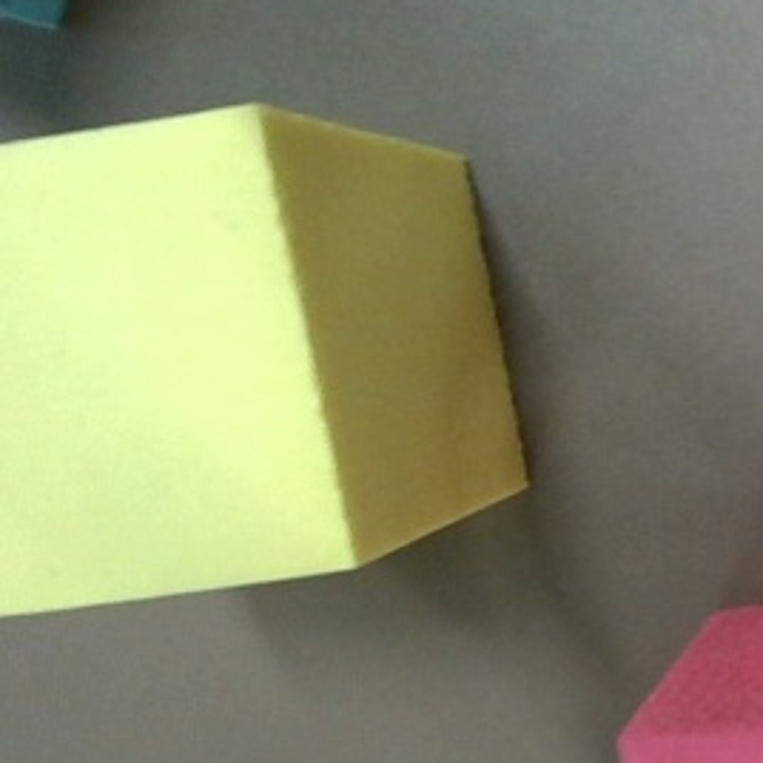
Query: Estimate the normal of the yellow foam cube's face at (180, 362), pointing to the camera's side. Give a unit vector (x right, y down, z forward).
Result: (-0.43, 0.10, -0.90)
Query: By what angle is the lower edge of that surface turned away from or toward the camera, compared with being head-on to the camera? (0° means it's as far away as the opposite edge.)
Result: 6° away
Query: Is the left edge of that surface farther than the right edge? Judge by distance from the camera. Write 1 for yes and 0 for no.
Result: 1
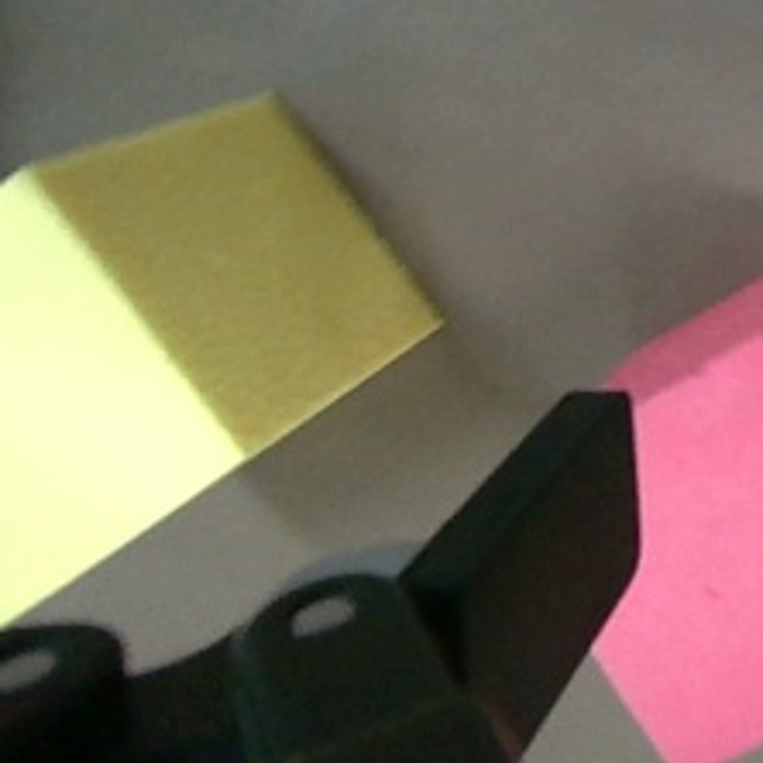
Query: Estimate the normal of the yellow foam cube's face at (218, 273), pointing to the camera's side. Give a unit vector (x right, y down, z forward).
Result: (0.64, -0.44, -0.63)
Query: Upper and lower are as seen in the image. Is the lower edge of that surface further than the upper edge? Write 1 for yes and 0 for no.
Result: 0
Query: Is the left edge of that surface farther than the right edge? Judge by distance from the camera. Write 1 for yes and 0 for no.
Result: 0
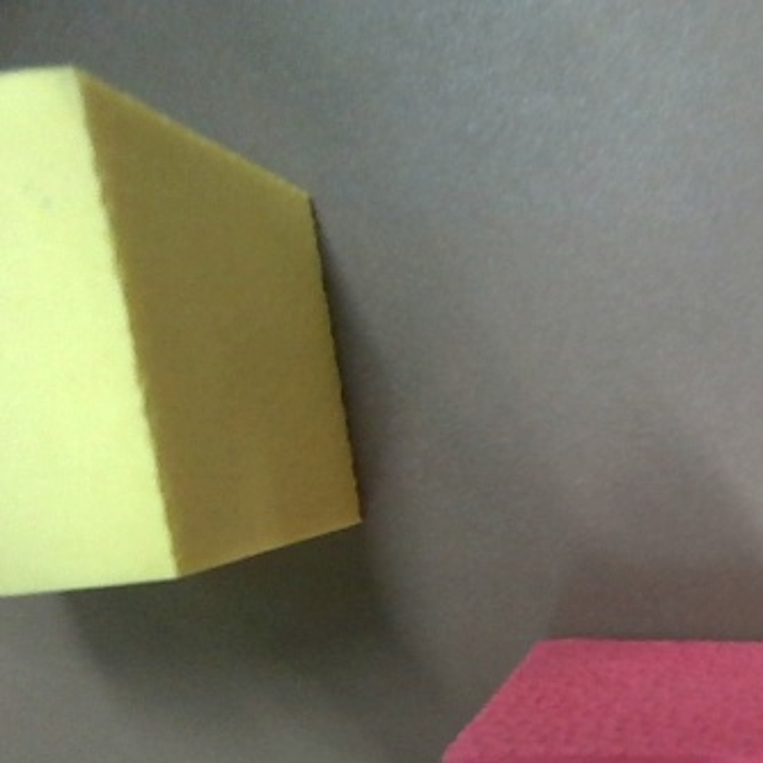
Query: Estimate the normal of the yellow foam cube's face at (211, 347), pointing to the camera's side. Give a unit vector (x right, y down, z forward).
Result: (0.94, -0.12, -0.33)
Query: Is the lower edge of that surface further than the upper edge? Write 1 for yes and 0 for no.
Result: 0
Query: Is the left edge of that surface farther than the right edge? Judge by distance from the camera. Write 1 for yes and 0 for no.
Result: 0
